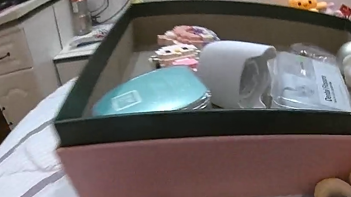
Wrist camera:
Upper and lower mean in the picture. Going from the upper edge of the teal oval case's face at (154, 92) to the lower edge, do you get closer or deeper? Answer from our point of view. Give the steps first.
Normal (right, down, forward): [-0.13, -0.81, -0.58]
Result: Closer
